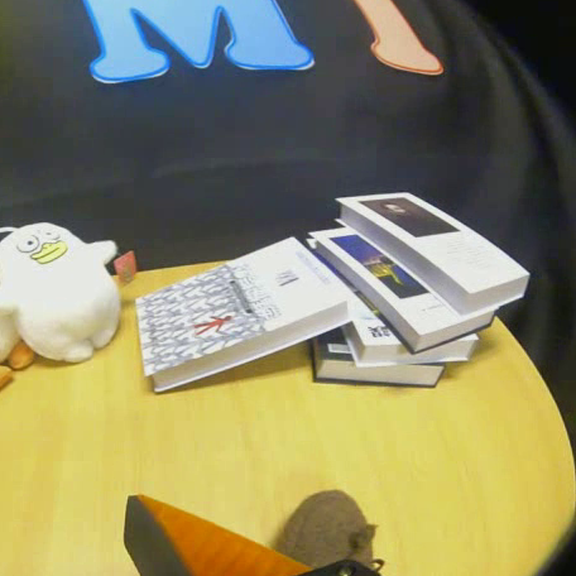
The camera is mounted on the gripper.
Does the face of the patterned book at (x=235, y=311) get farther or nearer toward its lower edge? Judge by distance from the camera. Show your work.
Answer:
Normal (right, down, forward): [-0.21, -0.78, -0.59]
Result: nearer
